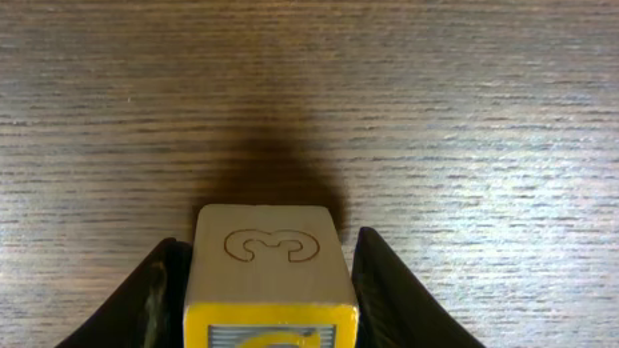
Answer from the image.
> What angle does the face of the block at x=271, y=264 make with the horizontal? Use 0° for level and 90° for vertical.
88°.
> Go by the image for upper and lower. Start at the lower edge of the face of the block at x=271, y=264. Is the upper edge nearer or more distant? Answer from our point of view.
More distant.
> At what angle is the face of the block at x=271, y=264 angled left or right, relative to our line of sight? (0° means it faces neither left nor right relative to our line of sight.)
Right by 3°.
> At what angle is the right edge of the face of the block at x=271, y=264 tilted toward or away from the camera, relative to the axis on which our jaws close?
Away from the camera by 1°.
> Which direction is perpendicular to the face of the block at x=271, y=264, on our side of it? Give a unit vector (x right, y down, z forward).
x=0.07, y=-0.86, z=-0.50
